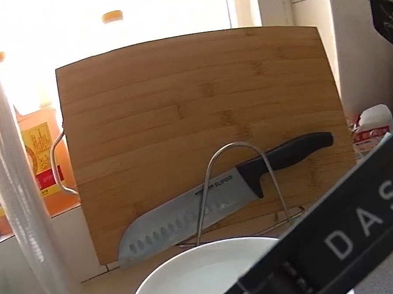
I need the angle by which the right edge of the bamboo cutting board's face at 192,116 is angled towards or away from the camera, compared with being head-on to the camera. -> 7 deg away
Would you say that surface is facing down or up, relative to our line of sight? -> up
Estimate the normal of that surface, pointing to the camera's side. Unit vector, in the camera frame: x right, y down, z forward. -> (0.13, -0.20, -0.97)
